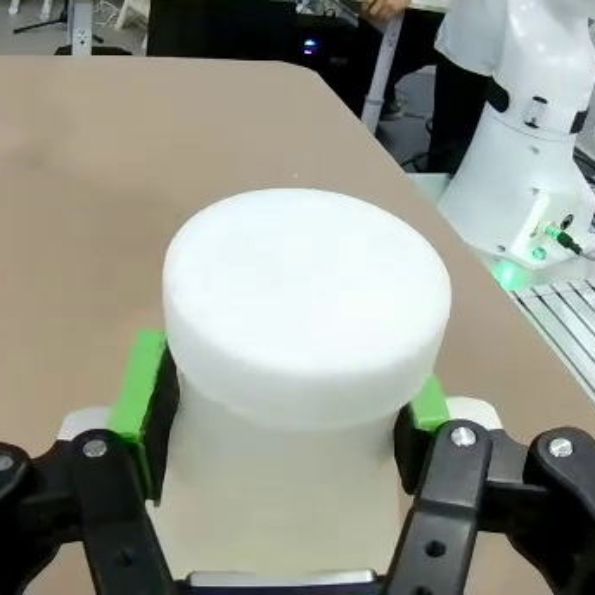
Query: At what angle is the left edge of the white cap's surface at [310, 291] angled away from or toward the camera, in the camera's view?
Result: 7 degrees toward
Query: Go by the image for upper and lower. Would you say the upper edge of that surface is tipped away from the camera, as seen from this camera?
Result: yes
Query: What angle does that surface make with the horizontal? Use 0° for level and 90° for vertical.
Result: 6 degrees
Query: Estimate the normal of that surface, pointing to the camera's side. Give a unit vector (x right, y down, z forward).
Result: x=0.07, y=-0.74, z=-0.67
